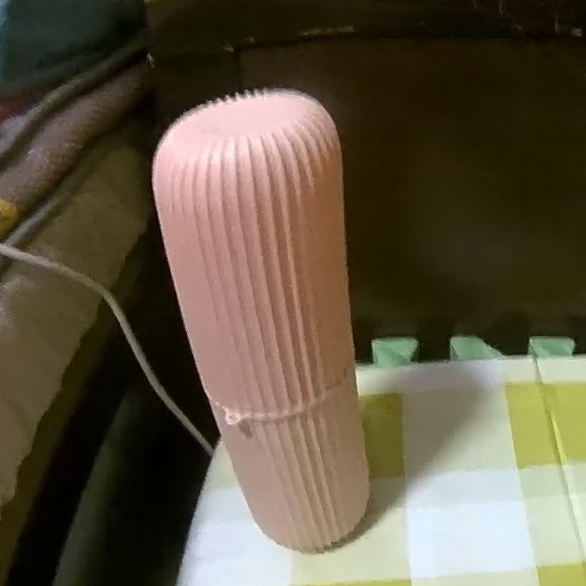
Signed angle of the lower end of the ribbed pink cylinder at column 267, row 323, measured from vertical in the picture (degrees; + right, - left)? 10
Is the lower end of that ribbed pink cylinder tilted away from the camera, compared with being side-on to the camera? yes
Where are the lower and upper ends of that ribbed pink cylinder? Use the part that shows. column 319, row 549 and column 241, row 95
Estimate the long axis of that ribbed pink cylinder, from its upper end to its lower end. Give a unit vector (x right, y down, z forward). [0.13, 0.83, 0.54]
